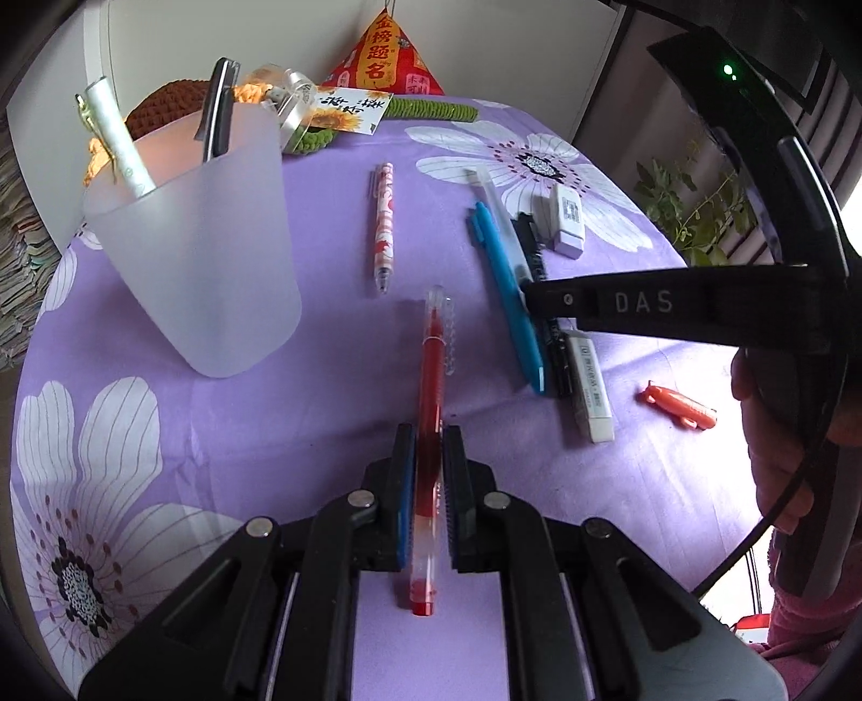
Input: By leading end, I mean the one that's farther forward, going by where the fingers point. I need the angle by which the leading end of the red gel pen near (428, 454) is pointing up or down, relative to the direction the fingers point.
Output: 45 degrees up.
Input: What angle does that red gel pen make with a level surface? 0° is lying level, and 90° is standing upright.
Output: 1 degree.
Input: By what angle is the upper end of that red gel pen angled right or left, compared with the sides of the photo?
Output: 3 degrees right.
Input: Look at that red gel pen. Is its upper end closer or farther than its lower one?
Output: Farther.
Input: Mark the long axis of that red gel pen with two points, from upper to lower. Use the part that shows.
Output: (436, 289) and (420, 616)
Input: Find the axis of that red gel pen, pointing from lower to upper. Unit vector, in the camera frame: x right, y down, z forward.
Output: [0.05, -0.87, 0.50]
